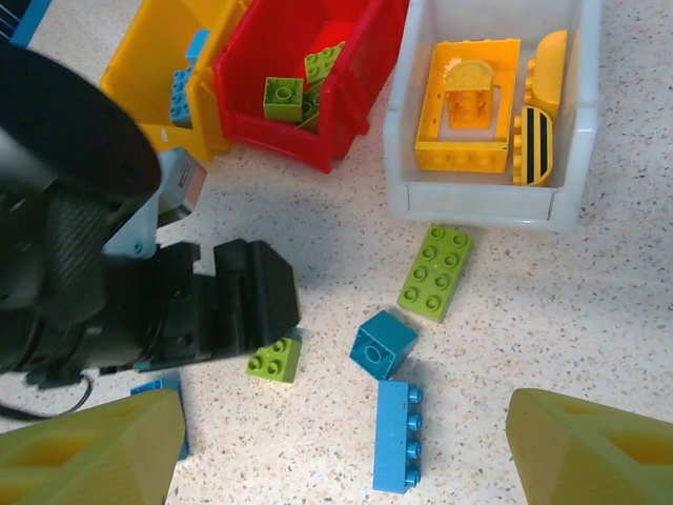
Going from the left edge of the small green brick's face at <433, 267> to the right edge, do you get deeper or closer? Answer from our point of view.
closer
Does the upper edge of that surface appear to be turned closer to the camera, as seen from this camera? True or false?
false
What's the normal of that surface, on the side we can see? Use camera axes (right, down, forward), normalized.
(-0.36, -0.33, -0.87)
